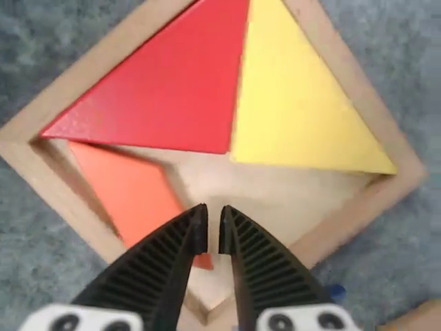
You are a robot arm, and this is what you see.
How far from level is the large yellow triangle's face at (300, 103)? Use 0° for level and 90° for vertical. 2 deg
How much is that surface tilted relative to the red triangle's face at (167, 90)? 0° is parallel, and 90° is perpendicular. 1 deg
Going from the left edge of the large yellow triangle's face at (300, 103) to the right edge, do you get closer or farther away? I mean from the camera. Farther away
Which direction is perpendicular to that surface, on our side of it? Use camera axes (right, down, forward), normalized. [0.07, 0.20, -0.98]
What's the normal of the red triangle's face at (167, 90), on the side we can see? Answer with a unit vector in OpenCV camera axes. [0.08, 0.20, -0.98]
